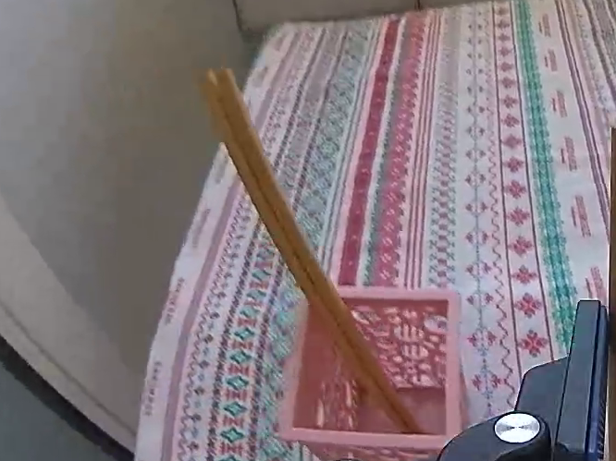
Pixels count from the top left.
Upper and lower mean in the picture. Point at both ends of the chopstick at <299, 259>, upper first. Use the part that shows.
<211, 70> and <414, 435>
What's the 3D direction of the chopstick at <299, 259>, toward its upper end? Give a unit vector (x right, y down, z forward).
[-0.48, -0.86, -0.17]
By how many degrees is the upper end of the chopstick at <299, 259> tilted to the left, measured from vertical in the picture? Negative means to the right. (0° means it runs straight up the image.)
29
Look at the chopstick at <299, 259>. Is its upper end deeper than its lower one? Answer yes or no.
no
